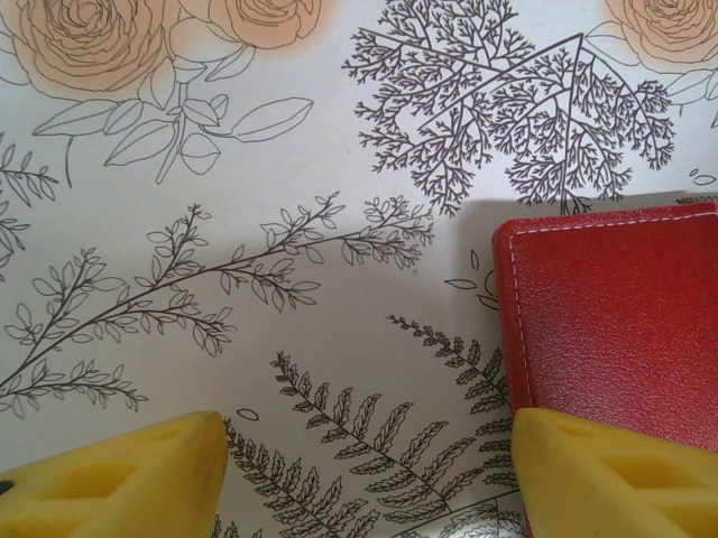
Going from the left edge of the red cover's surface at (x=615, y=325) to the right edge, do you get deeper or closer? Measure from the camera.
Deeper.
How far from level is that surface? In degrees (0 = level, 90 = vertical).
2 degrees.
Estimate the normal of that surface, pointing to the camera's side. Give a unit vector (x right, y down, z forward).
(0.10, -0.01, -1.00)
